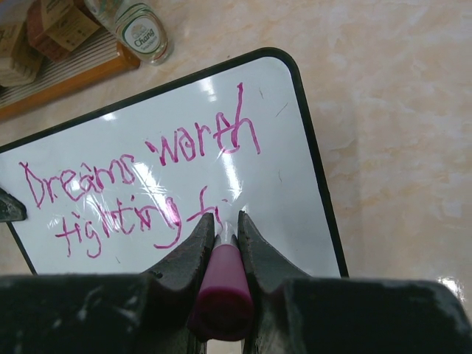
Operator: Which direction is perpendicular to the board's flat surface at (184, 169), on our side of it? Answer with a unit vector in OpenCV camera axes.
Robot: [-0.25, 0.27, -0.93]
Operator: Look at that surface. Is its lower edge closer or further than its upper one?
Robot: Further.
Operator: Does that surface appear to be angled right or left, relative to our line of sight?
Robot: Left.
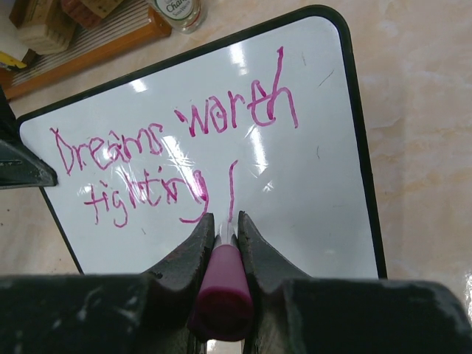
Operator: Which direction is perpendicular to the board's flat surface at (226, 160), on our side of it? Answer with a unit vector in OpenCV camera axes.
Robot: [-0.34, 0.32, -0.88]
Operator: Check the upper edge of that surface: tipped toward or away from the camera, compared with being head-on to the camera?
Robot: Toward the camera.
